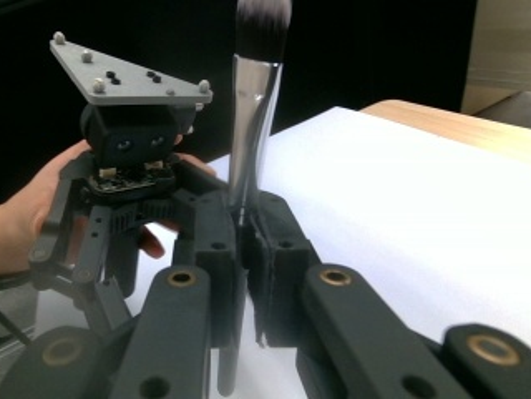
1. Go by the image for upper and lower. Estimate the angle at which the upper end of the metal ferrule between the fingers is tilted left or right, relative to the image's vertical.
6 degrees right
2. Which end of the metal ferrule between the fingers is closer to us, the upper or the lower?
Upper
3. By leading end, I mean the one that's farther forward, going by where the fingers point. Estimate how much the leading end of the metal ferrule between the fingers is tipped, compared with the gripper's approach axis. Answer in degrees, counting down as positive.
74
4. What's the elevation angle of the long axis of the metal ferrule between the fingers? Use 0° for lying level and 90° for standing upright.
71 degrees
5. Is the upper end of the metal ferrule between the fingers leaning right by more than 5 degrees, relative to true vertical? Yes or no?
Yes
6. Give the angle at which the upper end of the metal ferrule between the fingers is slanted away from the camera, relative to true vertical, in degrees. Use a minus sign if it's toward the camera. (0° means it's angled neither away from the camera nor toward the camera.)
-3
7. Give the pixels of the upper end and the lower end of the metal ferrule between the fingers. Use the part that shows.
(259, 57) and (241, 223)
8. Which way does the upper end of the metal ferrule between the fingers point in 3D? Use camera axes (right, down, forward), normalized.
x=0.12, y=-0.82, z=-0.55
